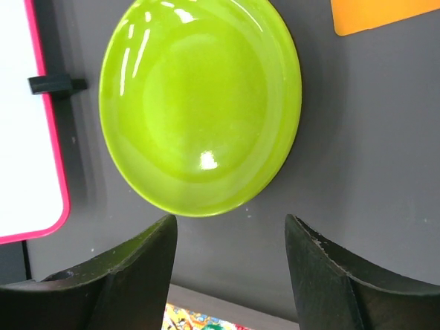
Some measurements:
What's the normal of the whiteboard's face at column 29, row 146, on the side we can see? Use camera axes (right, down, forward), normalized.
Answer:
x=0.20, y=-0.01, z=-0.98
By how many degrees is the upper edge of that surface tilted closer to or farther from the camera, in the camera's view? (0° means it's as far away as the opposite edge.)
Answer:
farther by 3°
